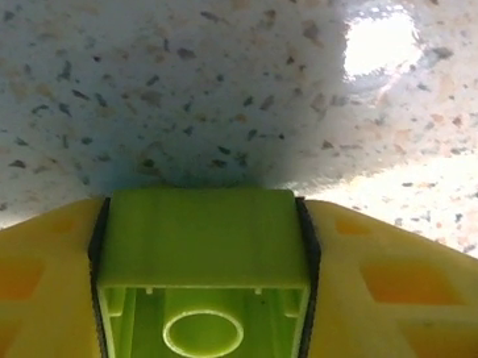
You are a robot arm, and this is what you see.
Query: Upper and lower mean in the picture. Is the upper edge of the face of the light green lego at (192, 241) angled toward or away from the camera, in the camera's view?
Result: away
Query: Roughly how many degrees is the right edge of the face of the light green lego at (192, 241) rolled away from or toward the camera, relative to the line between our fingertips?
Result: away by 2°
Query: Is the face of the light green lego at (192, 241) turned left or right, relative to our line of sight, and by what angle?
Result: right by 1°
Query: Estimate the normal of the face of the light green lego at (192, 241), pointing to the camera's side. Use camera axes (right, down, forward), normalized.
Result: [0.07, -0.69, -0.72]
